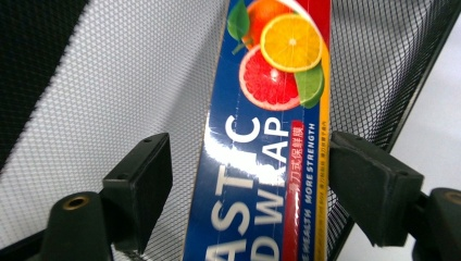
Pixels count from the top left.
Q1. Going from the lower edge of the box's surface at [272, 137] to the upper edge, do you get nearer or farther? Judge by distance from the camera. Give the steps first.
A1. Normal (right, down, forward): [-0.05, -0.29, -0.96]
Result: Farther

